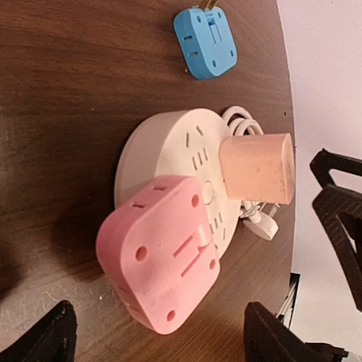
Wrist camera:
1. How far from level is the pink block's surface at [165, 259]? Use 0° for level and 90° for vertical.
2 deg
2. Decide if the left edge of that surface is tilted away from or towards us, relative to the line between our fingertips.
Towards
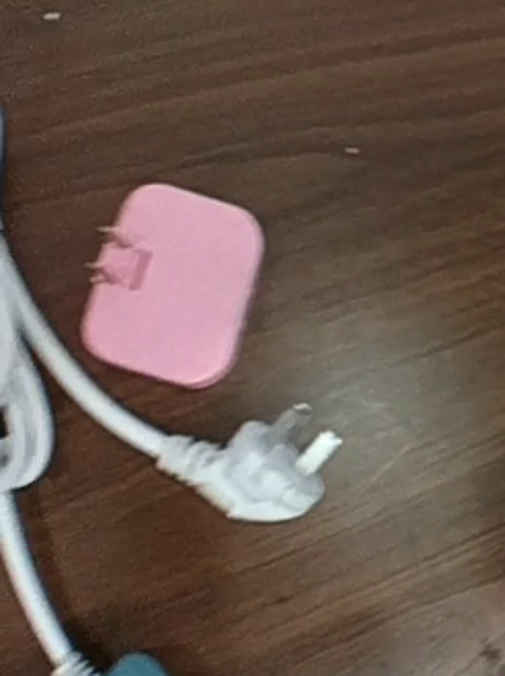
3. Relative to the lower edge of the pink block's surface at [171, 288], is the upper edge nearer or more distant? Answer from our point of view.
More distant
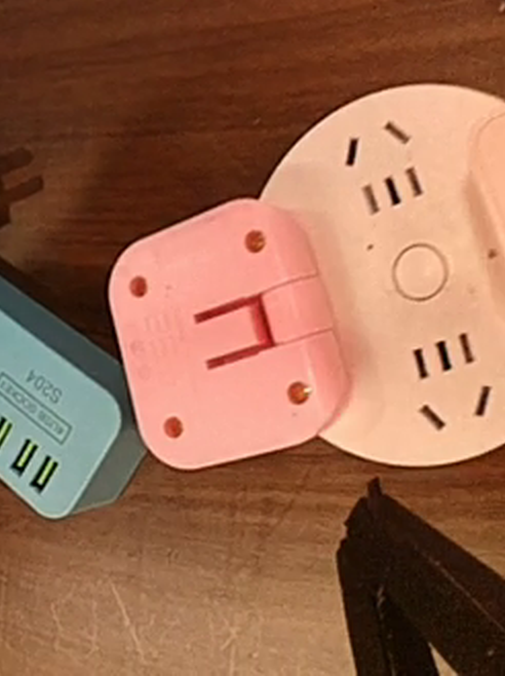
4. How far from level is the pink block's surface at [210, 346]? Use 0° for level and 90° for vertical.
2 deg
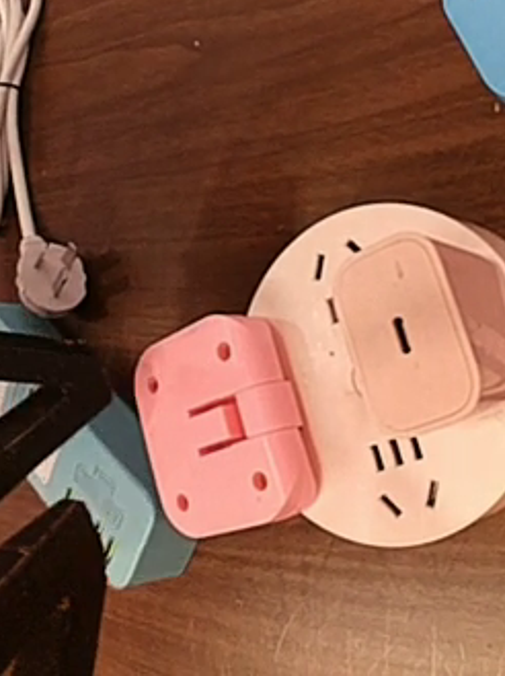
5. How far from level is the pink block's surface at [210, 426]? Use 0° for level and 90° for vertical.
1 deg
